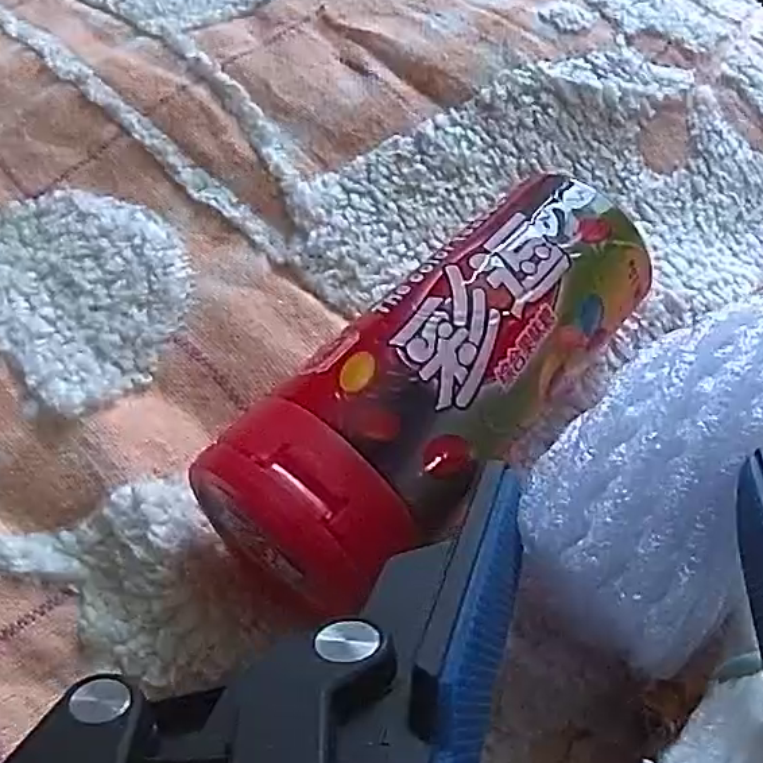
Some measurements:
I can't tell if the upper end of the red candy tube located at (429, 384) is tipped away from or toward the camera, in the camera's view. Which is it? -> Away
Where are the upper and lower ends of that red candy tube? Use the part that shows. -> (611, 200) and (252, 570)
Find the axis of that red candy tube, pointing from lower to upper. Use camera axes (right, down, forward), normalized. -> [0.64, -0.62, 0.45]
